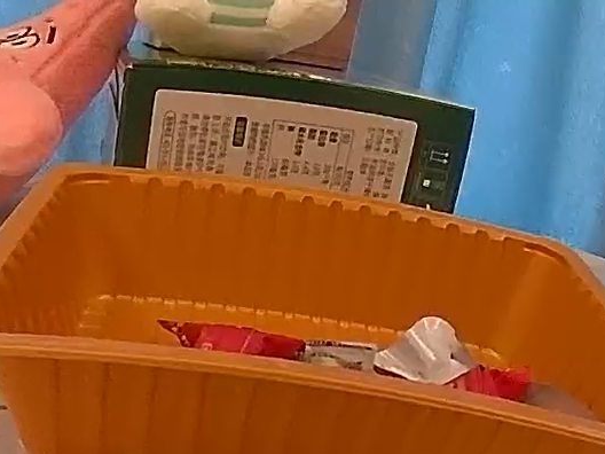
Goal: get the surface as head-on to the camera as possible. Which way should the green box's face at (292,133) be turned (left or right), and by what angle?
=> turn it 12 degrees left
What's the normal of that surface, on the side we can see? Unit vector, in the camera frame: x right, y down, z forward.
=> x=0.22, y=0.22, z=-0.95
